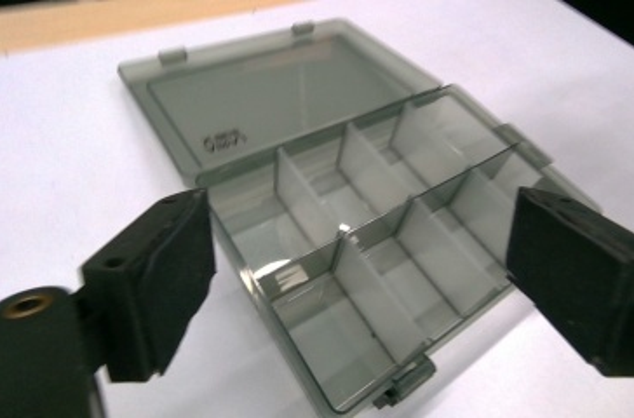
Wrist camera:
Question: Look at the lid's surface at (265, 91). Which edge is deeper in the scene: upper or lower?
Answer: Upper.

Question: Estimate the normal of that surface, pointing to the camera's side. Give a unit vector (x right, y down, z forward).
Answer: x=0.12, y=-0.56, z=-0.82

